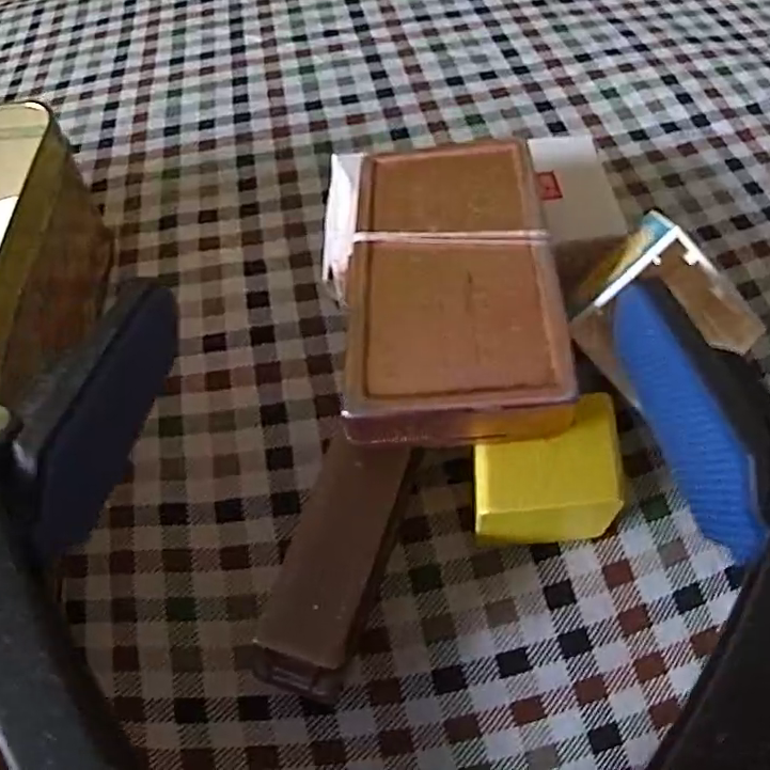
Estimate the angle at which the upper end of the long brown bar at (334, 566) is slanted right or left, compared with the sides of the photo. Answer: Right by 19°.
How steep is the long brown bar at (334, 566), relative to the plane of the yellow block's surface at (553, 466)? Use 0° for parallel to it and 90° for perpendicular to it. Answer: 8°.
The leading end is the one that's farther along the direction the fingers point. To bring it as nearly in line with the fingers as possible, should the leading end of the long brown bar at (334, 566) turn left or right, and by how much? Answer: Turn it left by 17°.
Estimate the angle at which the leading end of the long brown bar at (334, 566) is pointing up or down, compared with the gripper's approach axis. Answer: Up by 26°.
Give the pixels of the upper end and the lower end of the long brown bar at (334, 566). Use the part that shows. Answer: (377, 437) and (289, 691)
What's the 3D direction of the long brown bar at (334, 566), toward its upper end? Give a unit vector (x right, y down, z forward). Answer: x=0.27, y=-0.87, z=0.41
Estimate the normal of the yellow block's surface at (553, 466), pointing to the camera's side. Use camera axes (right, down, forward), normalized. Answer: x=-0.12, y=-0.31, z=-0.94
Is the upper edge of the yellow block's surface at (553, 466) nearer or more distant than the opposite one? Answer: More distant.
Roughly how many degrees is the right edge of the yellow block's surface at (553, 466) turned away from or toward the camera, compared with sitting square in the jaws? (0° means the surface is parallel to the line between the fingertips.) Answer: Toward the camera by 7°.
